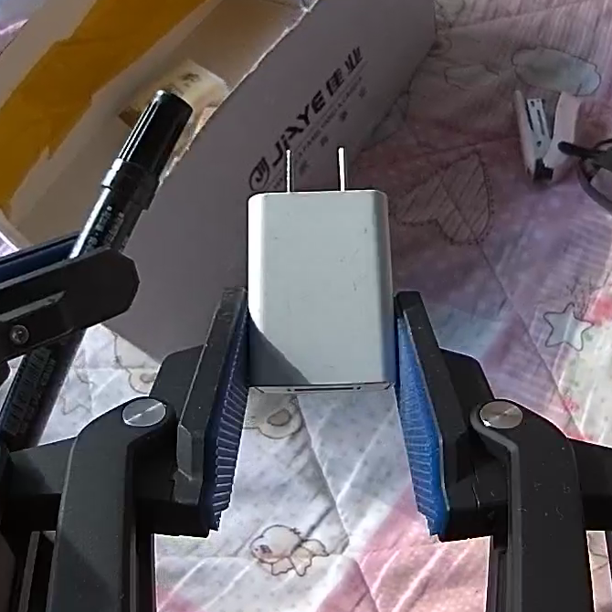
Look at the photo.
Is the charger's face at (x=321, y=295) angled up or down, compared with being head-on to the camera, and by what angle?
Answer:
8 degrees up
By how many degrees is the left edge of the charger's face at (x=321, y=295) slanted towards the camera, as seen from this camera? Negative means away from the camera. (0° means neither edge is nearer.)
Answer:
0
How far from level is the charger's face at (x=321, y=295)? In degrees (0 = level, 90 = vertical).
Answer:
21 degrees
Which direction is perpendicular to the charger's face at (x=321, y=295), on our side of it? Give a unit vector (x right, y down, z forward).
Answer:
x=-0.03, y=-0.13, z=-0.99
